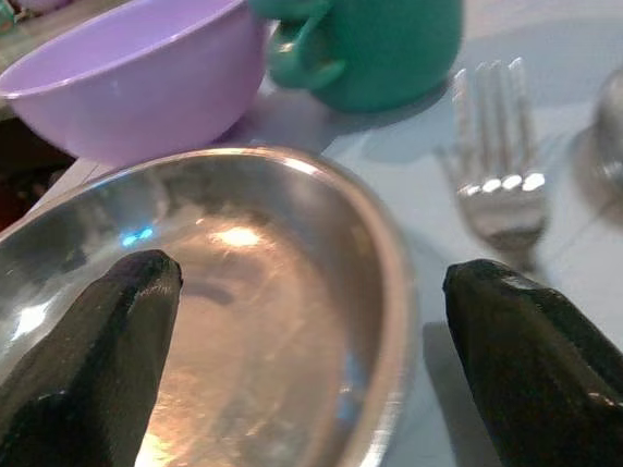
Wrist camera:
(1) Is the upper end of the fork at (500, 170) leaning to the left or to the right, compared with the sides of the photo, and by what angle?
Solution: to the left by 7 degrees
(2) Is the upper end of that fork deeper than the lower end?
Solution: yes
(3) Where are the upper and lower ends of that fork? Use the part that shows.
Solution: (486, 62) and (514, 274)
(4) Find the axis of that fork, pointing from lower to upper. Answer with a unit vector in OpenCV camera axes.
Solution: [0.21, -0.67, 0.72]
